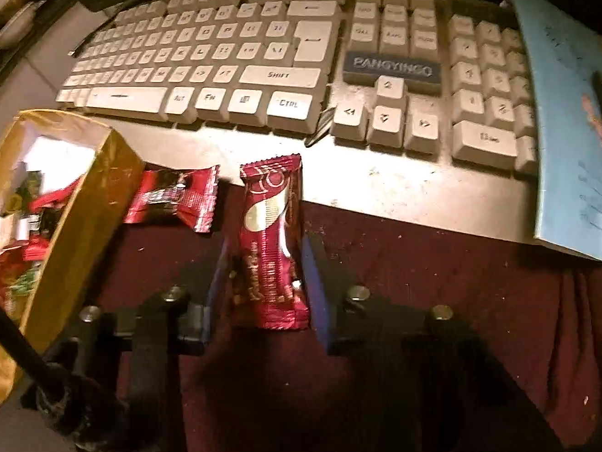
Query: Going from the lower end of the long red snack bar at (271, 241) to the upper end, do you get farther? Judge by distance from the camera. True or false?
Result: True.
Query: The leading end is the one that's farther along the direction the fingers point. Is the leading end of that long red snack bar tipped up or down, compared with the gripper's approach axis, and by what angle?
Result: Up by 51°.
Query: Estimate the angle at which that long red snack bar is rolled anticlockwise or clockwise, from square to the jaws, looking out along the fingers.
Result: Clockwise by 2°.
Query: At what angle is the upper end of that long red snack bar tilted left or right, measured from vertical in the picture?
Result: Right by 2°.
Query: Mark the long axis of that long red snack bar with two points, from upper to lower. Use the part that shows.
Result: (273, 153) and (268, 329)
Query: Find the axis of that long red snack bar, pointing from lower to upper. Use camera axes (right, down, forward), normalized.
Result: x=-0.01, y=-0.98, z=0.22
